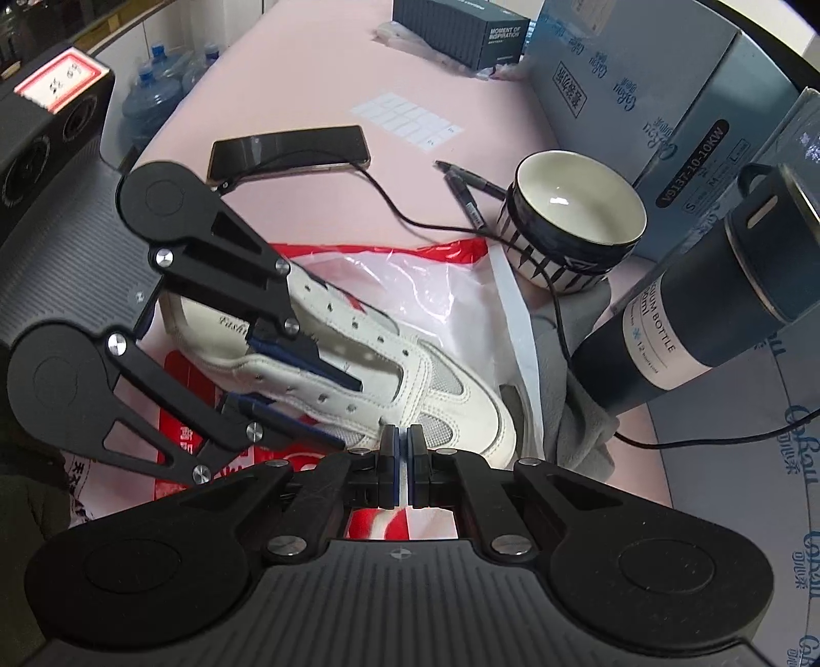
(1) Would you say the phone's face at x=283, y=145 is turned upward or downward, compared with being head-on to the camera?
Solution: Up.
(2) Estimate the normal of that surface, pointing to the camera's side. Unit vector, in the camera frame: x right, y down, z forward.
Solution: x=0.17, y=-0.44, z=-0.88
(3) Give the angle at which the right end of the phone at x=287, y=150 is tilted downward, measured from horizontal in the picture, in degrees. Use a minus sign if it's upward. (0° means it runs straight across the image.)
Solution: -9
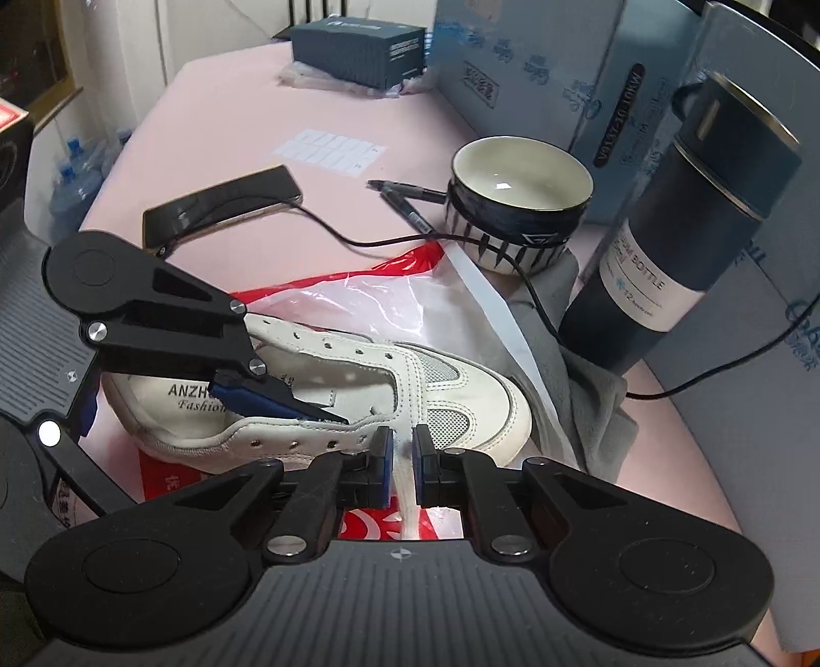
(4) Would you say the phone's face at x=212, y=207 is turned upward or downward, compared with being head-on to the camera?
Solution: Up.
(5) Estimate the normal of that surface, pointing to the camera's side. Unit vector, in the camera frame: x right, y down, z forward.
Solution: x=0.12, y=-0.56, z=-0.82
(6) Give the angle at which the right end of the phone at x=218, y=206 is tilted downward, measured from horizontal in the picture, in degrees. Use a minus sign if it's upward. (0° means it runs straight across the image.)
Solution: -21
